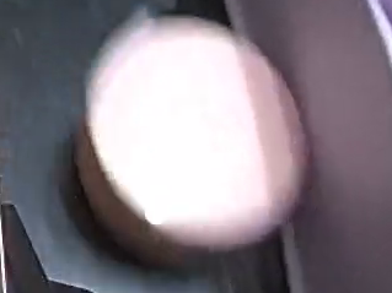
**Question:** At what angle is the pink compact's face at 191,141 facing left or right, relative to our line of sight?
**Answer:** 18 degrees right

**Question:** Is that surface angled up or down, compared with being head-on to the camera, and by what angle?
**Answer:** 25 degrees up

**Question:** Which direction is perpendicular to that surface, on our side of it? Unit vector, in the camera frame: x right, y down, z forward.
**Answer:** x=0.28, y=-0.41, z=-0.87

